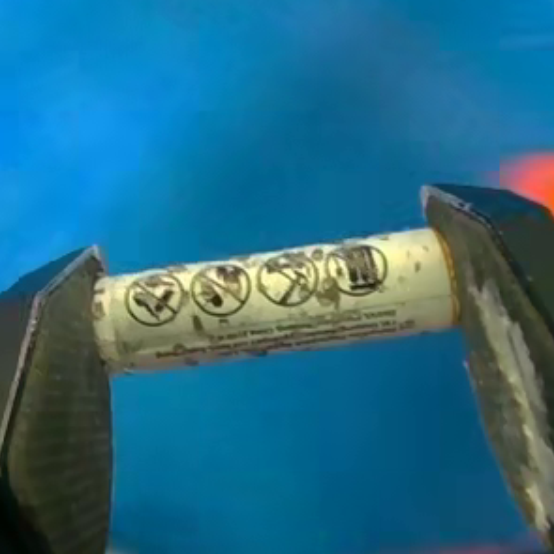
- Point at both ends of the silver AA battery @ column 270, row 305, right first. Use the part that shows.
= column 451, row 274 and column 96, row 334
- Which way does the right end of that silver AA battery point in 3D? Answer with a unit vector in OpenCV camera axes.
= [0.98, -0.17, 0.04]
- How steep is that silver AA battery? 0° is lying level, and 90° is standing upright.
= 4°.
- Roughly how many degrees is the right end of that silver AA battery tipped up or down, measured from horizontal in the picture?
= 9° up.
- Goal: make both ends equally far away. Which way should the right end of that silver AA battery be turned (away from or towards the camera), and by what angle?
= Turn it 2° towards the camera.
